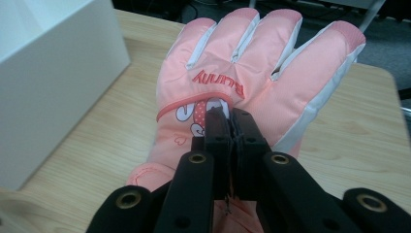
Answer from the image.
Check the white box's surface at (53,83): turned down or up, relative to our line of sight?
Down.

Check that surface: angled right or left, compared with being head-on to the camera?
Right.

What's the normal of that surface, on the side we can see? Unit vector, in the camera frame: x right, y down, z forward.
(0.94, 0.30, -0.18)

